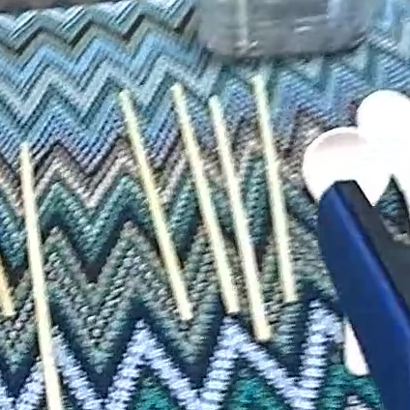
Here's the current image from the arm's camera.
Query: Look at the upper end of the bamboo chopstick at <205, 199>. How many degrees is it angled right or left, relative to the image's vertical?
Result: 15 deg left.
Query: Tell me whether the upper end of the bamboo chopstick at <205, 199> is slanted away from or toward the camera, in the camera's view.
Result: Away from the camera.
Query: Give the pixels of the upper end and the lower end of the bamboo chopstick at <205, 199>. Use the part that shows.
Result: <174, 83> and <235, 314>
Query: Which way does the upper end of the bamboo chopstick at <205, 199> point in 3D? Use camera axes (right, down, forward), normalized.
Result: [-0.19, -0.72, 0.67]
